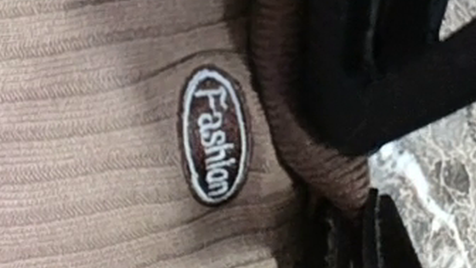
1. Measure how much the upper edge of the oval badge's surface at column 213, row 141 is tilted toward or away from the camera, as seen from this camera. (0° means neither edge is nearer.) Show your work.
Normal (right, down, forward): (0.43, 0.26, -0.87)
Result: 18° toward the camera
